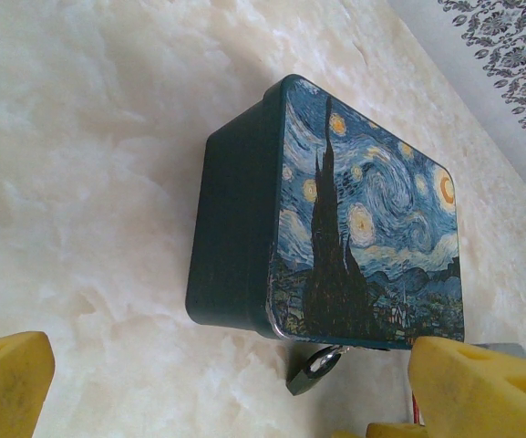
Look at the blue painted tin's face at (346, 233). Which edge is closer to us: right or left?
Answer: Left.
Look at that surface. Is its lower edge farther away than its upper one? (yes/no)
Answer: No.
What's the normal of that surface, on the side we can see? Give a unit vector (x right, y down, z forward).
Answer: [0.64, -0.17, -0.75]
